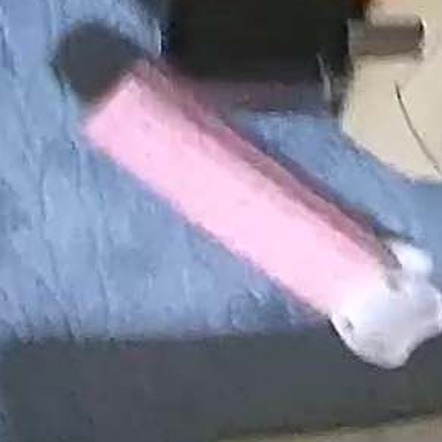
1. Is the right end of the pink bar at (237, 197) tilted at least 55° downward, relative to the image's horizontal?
No.
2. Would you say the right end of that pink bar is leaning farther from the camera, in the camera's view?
Yes.
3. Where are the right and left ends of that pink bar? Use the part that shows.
(372, 294) and (107, 92)
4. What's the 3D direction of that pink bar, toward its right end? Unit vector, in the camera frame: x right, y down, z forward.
x=0.74, y=0.61, z=0.29
